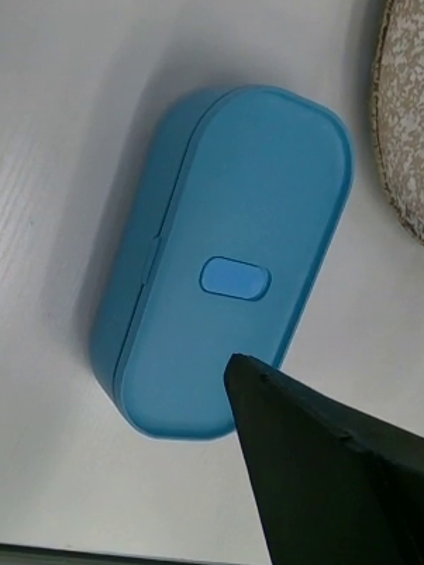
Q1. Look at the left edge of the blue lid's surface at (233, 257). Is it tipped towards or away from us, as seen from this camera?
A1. Towards

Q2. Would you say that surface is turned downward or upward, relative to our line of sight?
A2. Down

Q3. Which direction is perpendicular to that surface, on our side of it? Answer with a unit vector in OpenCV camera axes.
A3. (0.54, 0.30, -0.78)

